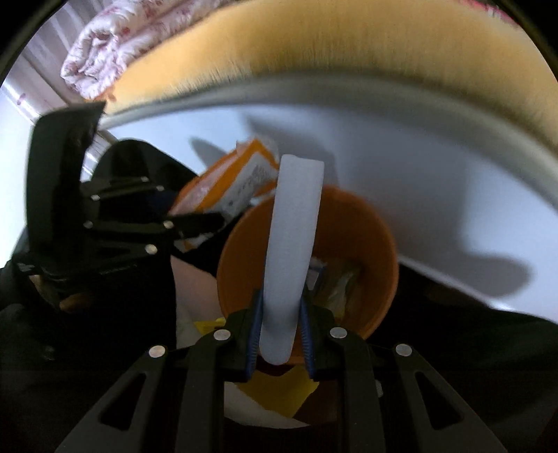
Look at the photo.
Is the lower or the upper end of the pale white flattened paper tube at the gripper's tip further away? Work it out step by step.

Ends: upper column 303, row 156; lower column 271, row 364
Axis, lower to upper (right, down, forward): x=0.13, y=-0.97, z=-0.21
Result: The lower end.

